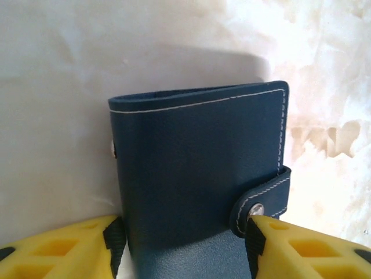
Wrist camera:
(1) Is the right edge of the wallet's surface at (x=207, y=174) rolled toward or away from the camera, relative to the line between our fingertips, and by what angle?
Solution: 29 deg away
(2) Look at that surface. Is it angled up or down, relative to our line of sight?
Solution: down
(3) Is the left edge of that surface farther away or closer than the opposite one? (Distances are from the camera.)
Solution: closer
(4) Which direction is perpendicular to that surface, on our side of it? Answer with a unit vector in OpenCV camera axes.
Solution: x=0.49, y=0.24, z=-0.83
